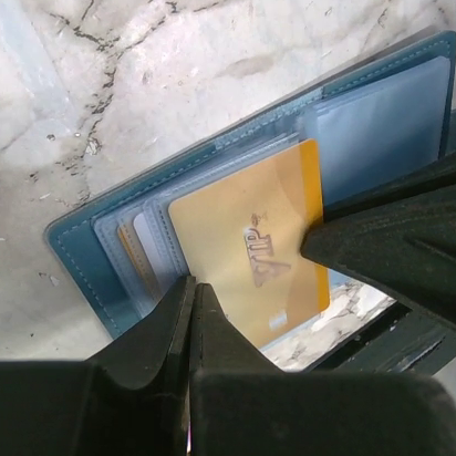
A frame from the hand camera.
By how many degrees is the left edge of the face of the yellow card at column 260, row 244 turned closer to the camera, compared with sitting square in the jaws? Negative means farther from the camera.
25
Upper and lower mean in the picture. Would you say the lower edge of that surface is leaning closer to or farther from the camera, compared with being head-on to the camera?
Farther from the camera.
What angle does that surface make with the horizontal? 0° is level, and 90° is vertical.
5°.
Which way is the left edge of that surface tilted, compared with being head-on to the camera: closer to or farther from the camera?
Closer to the camera.
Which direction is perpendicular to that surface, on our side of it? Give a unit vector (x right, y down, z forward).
(0.45, 0.45, -0.77)
